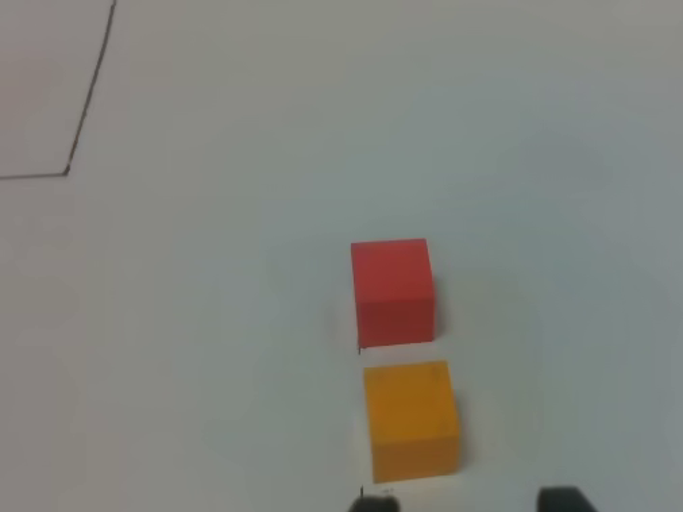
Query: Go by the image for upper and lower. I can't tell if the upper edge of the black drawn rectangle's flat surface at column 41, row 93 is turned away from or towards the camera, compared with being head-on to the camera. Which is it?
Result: Away.
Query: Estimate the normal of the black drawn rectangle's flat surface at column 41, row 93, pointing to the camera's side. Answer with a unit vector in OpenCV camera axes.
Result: x=-0.03, y=-0.69, z=-0.72
